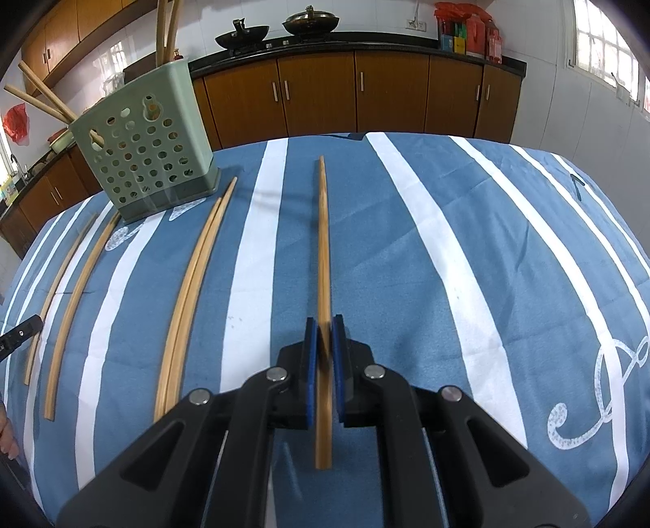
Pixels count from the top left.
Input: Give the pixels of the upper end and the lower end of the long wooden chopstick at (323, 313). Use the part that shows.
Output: (323, 156) and (324, 469)
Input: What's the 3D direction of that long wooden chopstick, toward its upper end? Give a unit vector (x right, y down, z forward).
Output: x=-0.01, y=-0.76, z=0.65
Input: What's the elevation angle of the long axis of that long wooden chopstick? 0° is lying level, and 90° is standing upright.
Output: 0 degrees.
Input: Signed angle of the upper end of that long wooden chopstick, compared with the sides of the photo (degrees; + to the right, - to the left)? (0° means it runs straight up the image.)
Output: 0
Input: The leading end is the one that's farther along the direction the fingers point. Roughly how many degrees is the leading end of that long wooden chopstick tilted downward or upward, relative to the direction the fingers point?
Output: 35 degrees upward.
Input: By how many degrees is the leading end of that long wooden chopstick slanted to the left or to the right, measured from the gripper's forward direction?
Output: 0 degrees.
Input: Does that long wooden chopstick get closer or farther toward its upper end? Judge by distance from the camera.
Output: Farther.
